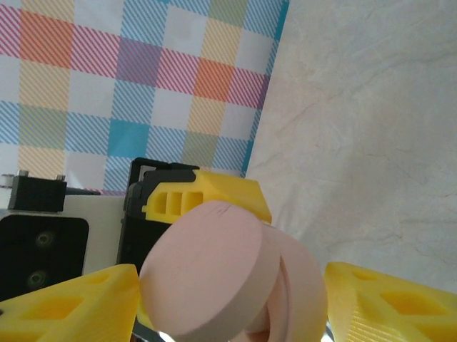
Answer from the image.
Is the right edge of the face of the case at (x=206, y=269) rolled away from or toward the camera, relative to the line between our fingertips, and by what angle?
Toward by 32 degrees

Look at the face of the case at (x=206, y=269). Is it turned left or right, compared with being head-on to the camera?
Left

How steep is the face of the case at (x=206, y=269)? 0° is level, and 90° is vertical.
39 degrees

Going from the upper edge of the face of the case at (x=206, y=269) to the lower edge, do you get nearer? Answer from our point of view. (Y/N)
Y

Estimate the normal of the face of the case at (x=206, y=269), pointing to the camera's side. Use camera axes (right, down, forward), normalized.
[-0.54, -0.64, -0.55]

